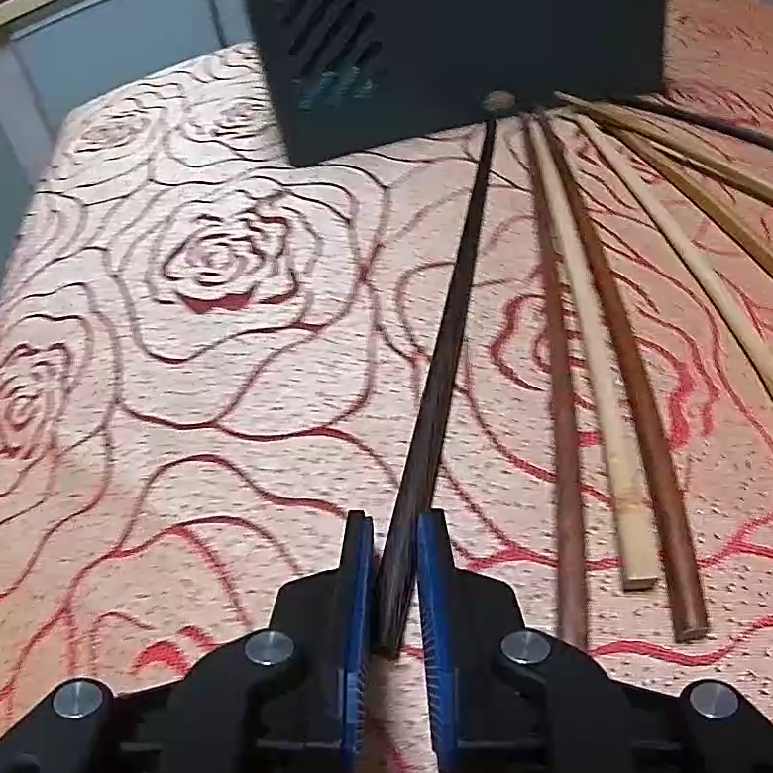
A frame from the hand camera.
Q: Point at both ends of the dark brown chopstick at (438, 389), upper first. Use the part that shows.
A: (493, 121) and (375, 655)
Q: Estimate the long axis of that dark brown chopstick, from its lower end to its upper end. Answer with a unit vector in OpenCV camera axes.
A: x=0.22, y=-0.74, z=0.63
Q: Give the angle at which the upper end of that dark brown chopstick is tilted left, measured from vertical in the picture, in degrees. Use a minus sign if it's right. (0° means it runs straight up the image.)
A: -12
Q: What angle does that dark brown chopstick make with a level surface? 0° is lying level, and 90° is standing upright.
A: 1 degree
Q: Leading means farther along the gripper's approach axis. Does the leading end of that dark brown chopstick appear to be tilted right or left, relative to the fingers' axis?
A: Right
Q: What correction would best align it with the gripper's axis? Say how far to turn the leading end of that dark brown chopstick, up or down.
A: Turn it down by 34 degrees
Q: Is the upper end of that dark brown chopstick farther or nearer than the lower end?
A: Farther
